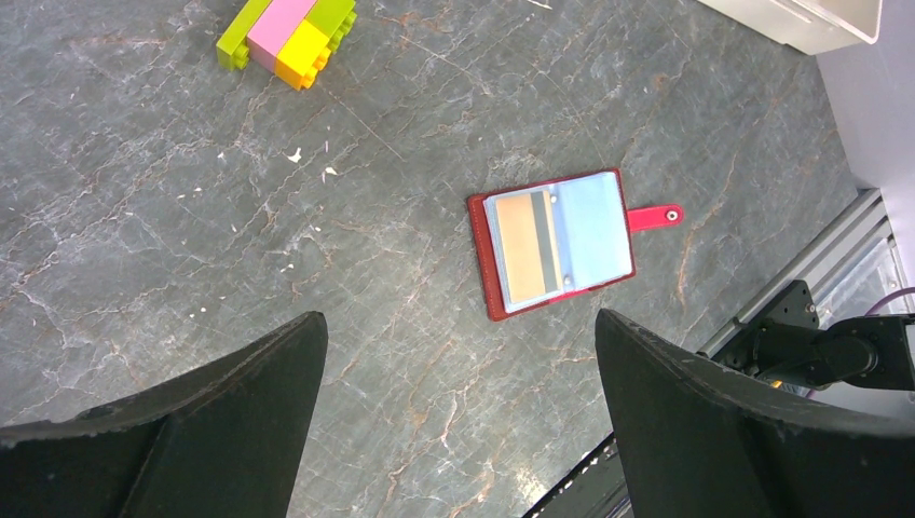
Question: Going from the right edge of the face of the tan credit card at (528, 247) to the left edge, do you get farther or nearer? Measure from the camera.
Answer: nearer

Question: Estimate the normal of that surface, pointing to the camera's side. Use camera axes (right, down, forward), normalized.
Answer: (0.41, 0.03, -0.91)

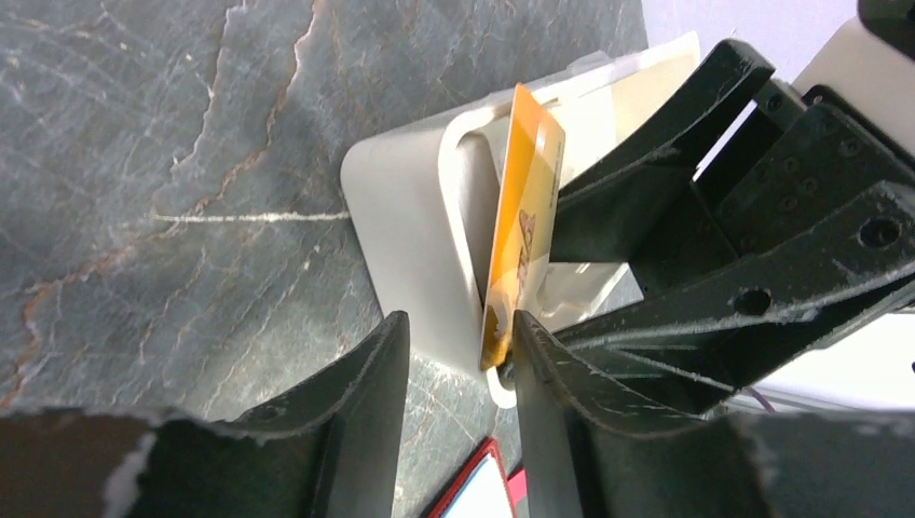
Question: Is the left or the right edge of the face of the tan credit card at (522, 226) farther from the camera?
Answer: the right edge

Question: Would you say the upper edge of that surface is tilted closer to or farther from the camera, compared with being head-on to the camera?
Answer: closer to the camera

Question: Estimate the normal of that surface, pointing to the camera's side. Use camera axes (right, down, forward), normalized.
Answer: (0.83, 0.16, -0.54)

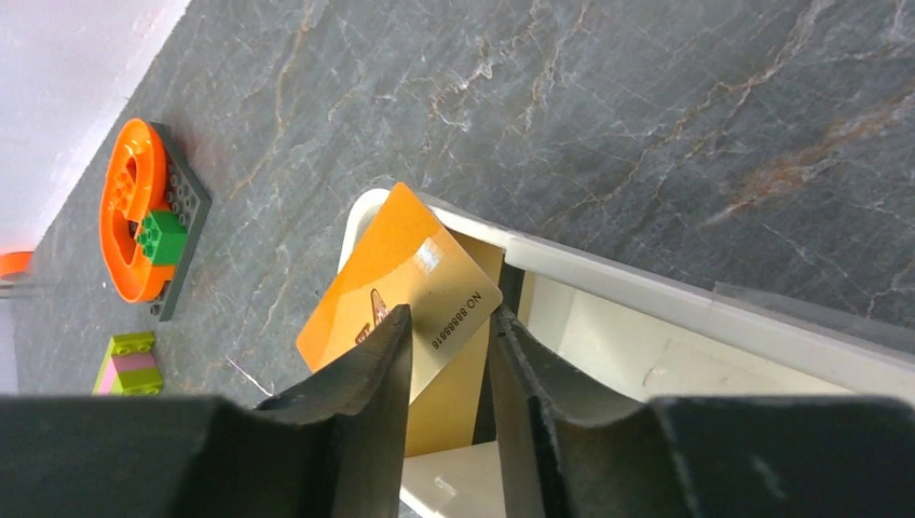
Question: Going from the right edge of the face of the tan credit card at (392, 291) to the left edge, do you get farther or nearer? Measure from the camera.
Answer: farther

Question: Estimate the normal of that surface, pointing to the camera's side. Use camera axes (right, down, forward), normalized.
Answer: (-0.50, 0.04, -0.86)

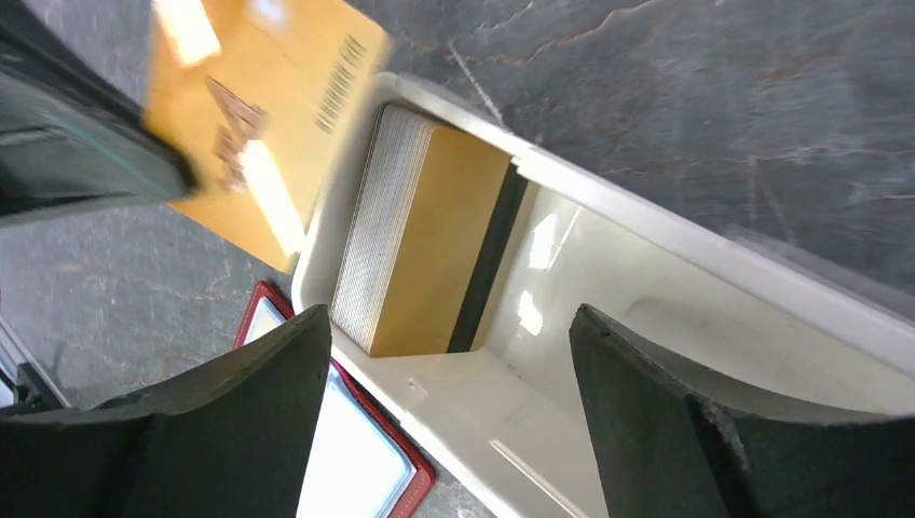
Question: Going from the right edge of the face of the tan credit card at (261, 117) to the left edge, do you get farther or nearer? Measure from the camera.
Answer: farther

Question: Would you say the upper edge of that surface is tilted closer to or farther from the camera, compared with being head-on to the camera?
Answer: closer to the camera

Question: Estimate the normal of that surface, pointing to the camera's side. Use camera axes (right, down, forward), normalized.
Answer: (-0.24, 0.50, -0.83)

